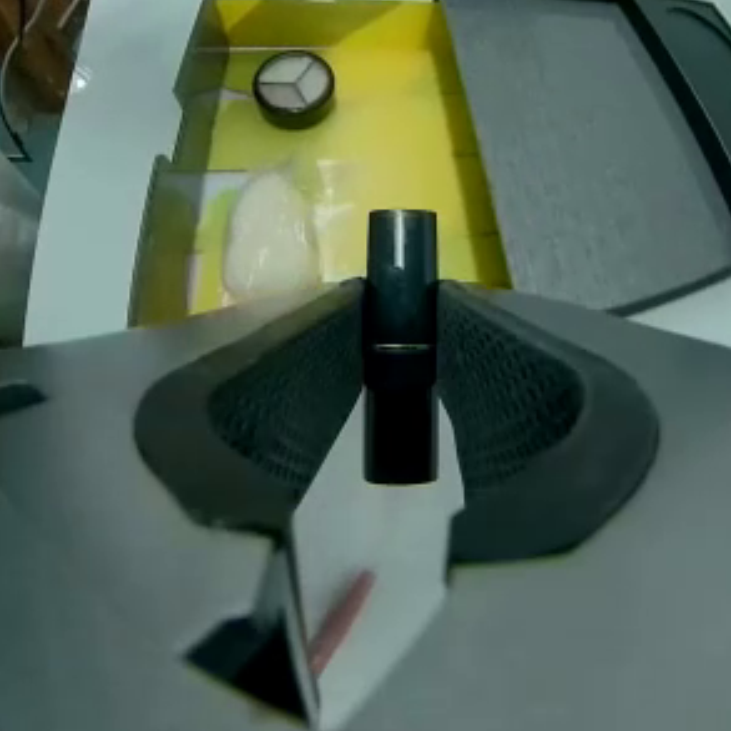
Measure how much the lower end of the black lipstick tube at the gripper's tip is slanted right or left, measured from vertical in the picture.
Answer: 0 deg
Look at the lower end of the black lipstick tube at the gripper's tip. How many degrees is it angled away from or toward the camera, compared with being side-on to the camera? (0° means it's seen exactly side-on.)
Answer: away from the camera by 17 deg
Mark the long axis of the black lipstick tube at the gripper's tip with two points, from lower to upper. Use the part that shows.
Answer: [400, 485] and [401, 210]
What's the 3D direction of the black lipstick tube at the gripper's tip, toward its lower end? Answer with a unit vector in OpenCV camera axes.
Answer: (0.00, 0.95, 0.32)
